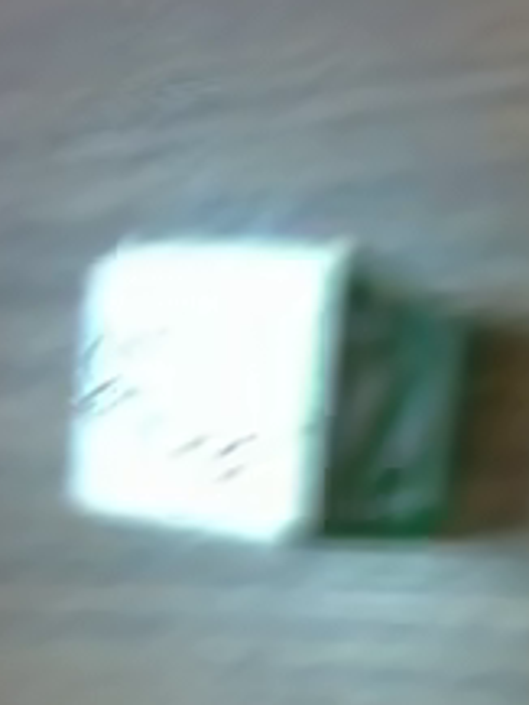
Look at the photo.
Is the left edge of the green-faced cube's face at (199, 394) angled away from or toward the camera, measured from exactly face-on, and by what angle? away from the camera by 39 degrees
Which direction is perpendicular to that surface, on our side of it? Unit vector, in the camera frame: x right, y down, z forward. (-0.58, -0.15, -0.80)
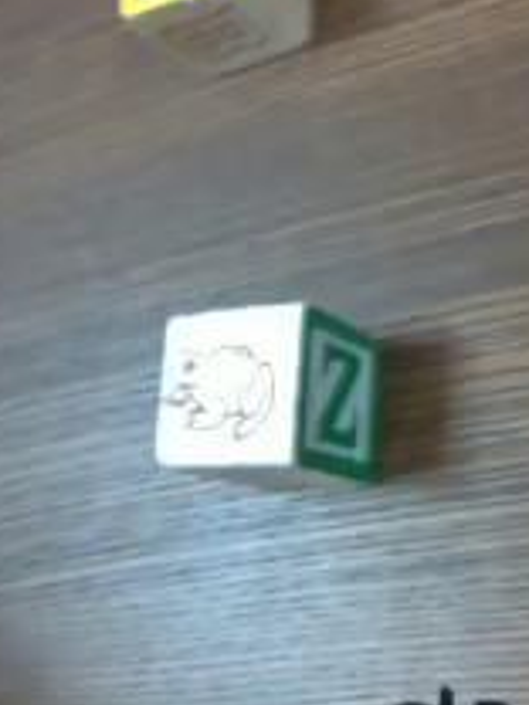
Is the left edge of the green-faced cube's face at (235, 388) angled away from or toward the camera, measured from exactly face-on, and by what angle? away from the camera by 35 degrees
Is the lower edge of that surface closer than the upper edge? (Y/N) Y
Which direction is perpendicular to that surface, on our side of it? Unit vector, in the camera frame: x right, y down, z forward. (-0.54, -0.21, -0.81)
